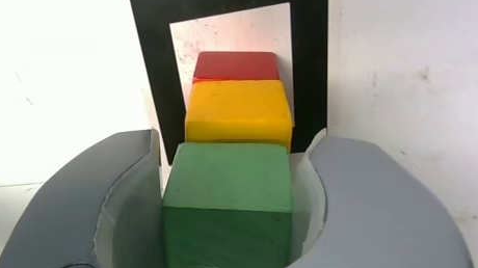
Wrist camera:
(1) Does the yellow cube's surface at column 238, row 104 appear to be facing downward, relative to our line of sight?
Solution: Nope
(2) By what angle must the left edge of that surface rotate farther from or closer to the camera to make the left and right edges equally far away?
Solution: 0°
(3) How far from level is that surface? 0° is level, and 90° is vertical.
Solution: 88°
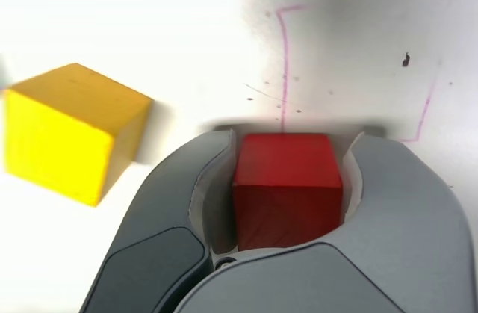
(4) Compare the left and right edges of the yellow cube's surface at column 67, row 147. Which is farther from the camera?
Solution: The left edge
